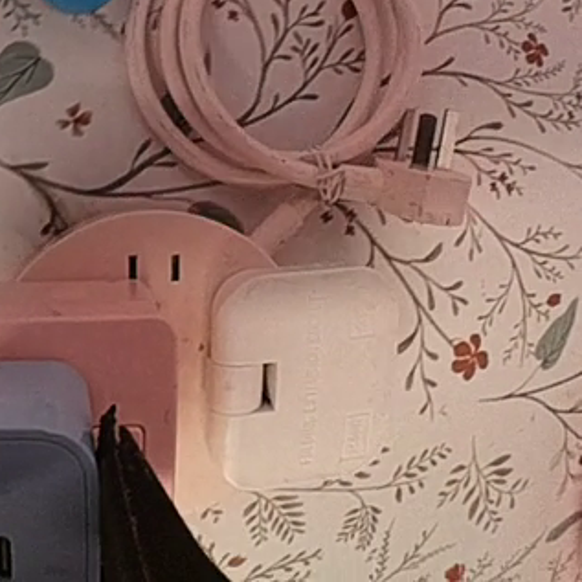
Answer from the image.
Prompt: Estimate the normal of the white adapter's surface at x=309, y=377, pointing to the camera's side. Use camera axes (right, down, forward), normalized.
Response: [0.28, 0.16, -0.95]

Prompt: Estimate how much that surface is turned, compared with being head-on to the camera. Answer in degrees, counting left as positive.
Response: -19

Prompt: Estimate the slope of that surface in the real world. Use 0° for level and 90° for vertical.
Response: 3°

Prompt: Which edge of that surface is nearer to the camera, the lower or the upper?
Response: The upper edge

